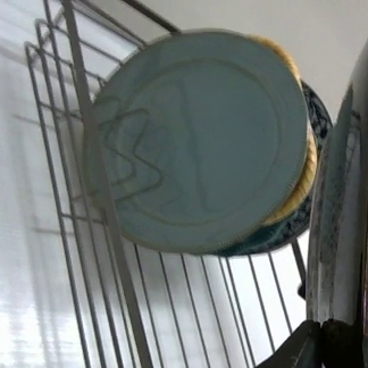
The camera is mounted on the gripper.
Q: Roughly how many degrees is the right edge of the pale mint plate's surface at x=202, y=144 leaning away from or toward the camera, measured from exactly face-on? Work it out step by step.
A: Normal (right, down, forward): x=-0.39, y=-0.31, z=-0.87
Result: 22° toward
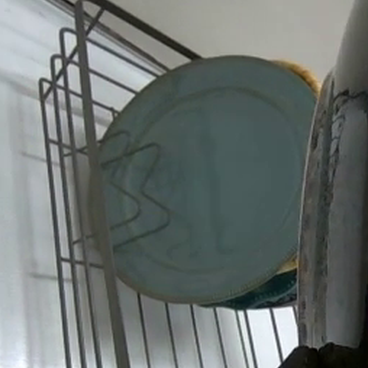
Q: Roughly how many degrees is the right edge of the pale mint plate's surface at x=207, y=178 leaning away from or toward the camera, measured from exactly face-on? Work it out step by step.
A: Normal (right, down, forward): x=-0.43, y=-0.38, z=-0.82
Result: 26° toward
